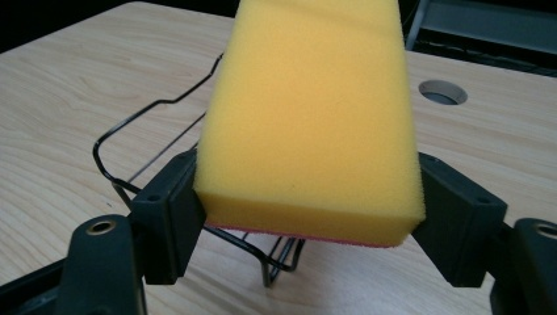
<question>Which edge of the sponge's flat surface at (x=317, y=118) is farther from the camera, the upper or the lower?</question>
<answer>The upper edge.</answer>
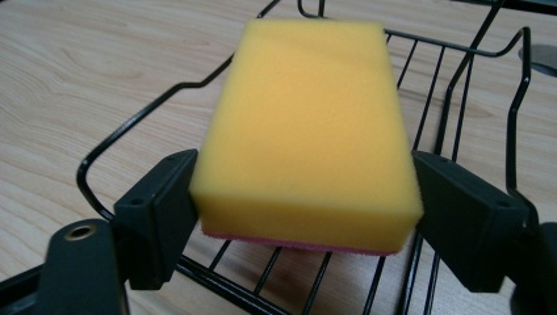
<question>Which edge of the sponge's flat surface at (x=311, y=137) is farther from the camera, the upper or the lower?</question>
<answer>The upper edge.</answer>
